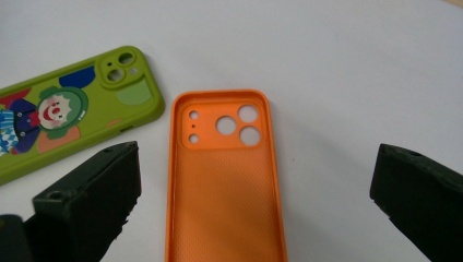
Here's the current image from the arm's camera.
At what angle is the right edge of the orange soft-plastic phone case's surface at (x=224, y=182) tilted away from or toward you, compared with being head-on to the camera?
Toward by 3 deg.
